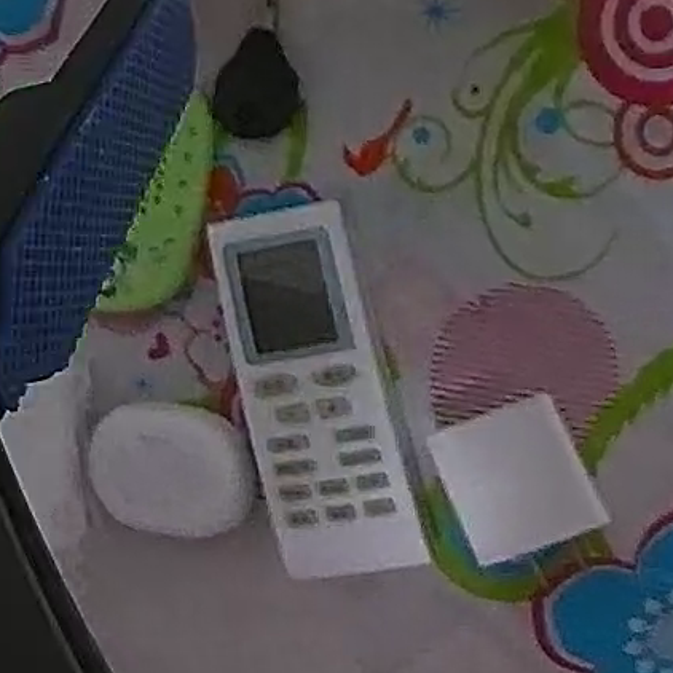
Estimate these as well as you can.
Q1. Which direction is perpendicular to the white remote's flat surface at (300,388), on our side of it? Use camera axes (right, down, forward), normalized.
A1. [-0.25, -0.02, -0.97]

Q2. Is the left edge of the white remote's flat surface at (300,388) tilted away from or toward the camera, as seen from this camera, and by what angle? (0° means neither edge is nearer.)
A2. 17 deg away from the camera

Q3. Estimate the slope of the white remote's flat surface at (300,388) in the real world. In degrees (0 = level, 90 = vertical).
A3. 0 deg

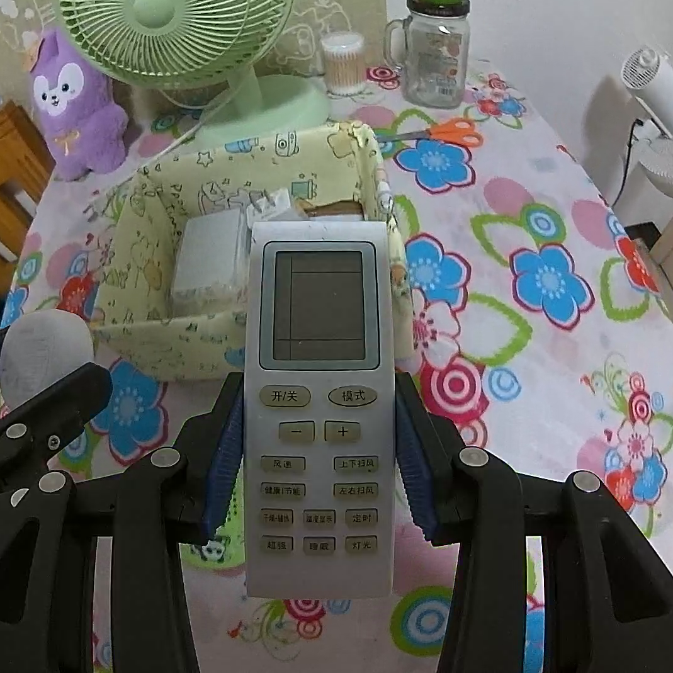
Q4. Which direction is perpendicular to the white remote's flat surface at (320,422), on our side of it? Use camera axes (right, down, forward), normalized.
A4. [0.03, -0.18, -0.98]

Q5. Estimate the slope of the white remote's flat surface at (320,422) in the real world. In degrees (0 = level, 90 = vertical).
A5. 15 deg

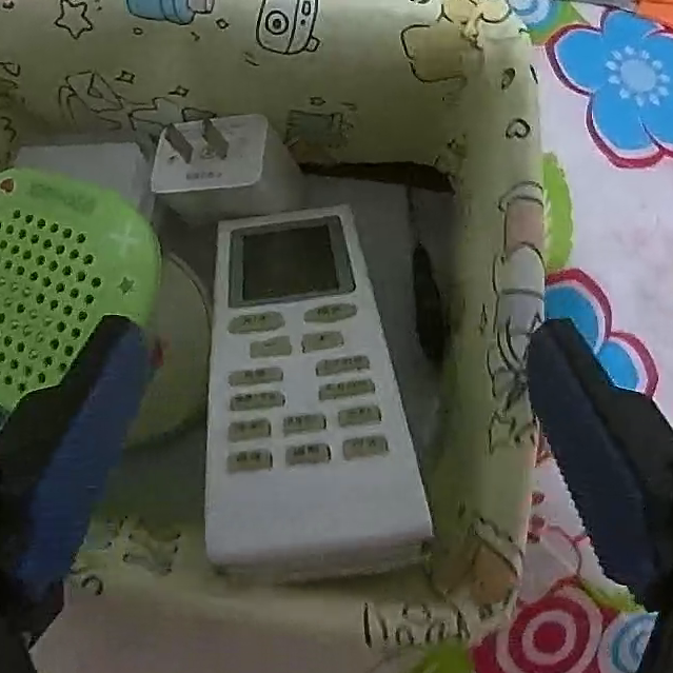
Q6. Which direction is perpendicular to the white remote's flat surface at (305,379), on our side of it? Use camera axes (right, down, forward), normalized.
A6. [-0.10, -0.72, -0.68]

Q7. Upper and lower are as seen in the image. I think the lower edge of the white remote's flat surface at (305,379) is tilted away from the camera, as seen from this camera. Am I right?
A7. No

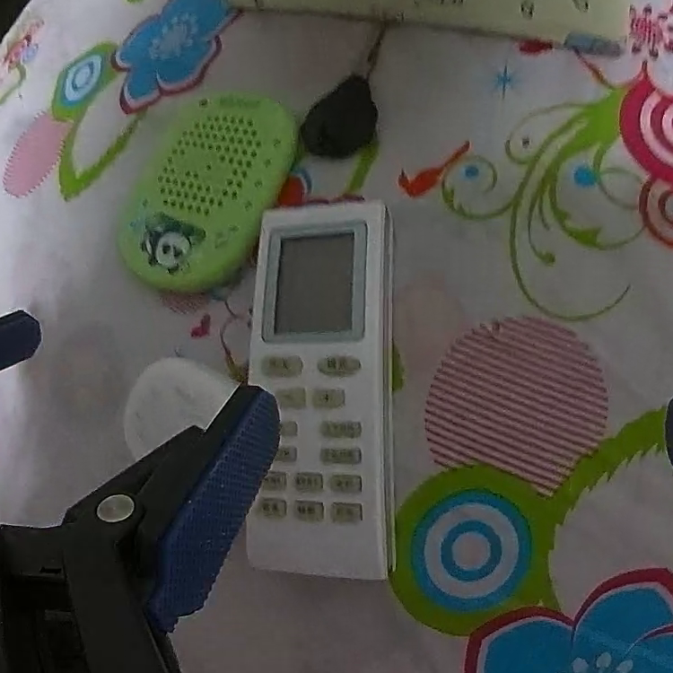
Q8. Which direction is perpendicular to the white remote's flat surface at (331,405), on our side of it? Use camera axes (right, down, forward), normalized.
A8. [-0.31, -0.24, -0.92]

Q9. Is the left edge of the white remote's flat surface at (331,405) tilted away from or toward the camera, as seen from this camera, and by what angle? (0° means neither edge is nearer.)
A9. 19 deg away from the camera

